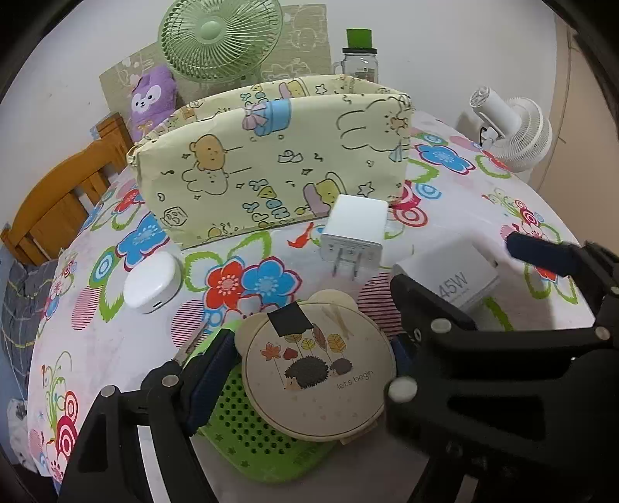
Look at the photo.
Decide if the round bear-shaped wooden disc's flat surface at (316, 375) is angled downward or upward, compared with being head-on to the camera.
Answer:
Up.
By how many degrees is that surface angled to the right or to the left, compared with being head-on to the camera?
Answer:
Right by 3°.
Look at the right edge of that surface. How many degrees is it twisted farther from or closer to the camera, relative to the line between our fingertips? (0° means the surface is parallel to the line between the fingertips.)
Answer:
Farther by 1°.
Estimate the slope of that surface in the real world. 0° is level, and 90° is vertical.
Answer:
9°.
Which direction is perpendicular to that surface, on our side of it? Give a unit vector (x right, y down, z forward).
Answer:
[0.02, -0.73, -0.68]
